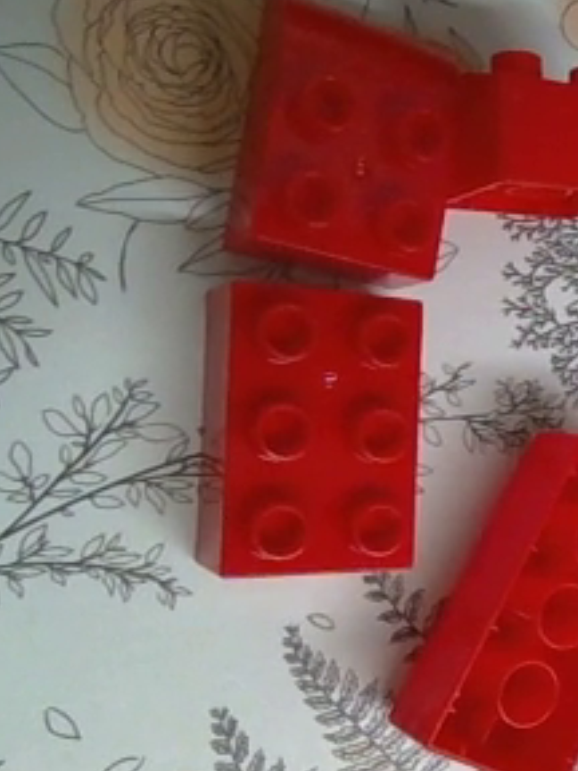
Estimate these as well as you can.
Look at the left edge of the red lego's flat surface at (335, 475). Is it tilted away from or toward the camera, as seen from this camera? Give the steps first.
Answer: Normal (right, down, forward): (0.22, -0.03, -0.98)
Result: toward the camera
